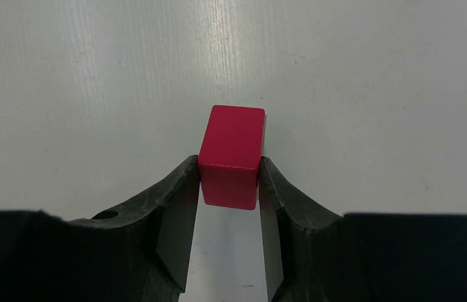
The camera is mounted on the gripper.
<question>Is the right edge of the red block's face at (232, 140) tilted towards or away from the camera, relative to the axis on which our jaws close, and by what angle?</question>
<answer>1° towards</answer>
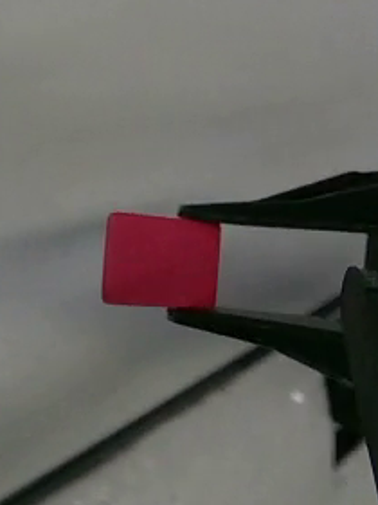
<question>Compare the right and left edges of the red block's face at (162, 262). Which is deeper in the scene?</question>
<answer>right</answer>
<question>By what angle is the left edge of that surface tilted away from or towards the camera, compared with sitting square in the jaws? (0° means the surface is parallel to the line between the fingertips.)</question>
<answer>23° towards</answer>
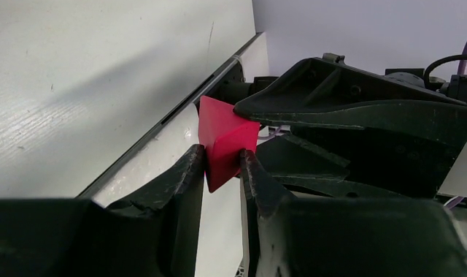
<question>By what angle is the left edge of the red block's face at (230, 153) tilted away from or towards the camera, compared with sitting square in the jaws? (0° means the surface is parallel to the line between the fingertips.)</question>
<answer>44° towards</answer>
